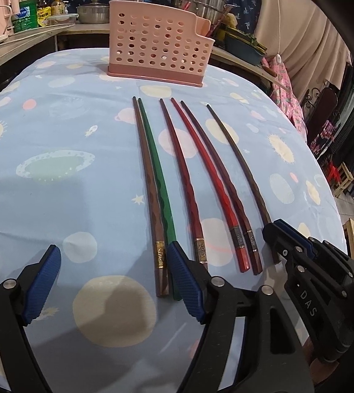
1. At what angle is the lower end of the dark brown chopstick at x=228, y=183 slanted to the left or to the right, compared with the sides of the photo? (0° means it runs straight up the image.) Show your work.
Ends: lower x=258, y=274; upper x=181, y=101
Result: right by 24°
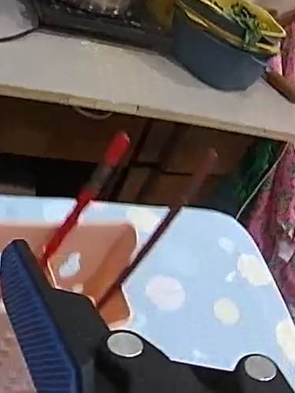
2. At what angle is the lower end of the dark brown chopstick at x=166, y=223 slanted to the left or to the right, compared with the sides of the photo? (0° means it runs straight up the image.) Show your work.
Ends: lower x=110, y=291; upper x=217, y=152
Result: left by 37°
